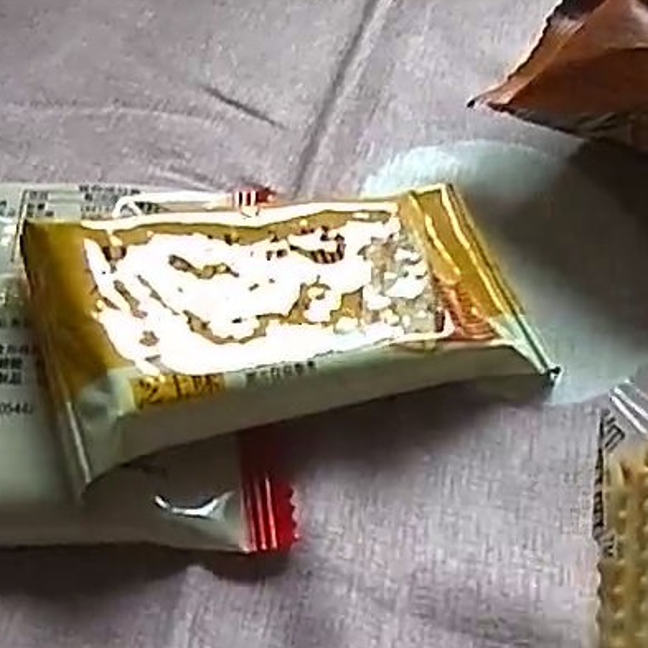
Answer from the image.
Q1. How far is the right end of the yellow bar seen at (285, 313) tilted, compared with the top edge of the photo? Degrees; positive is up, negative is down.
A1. 7

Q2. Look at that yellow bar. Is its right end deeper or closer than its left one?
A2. deeper

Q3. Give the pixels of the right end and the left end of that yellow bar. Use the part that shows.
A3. (551, 290) and (25, 352)

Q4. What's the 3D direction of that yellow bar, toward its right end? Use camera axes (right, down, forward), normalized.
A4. [0.84, -0.08, 0.54]

